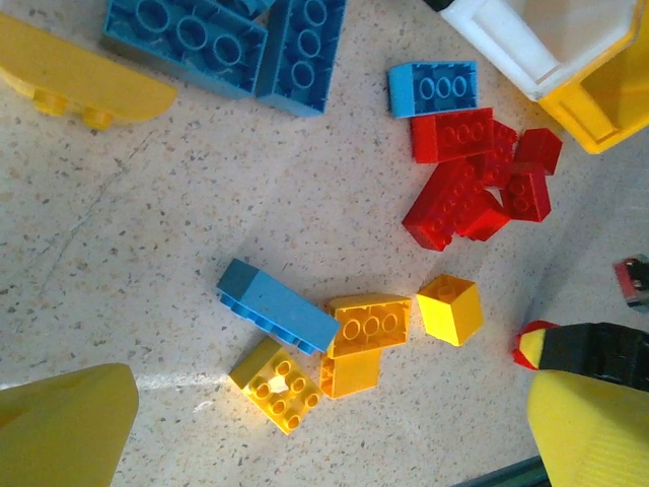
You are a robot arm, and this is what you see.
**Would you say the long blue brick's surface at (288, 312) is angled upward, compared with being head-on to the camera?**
no

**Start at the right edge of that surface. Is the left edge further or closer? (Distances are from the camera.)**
closer

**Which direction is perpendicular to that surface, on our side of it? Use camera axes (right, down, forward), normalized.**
x=0.56, y=0.14, z=-0.82

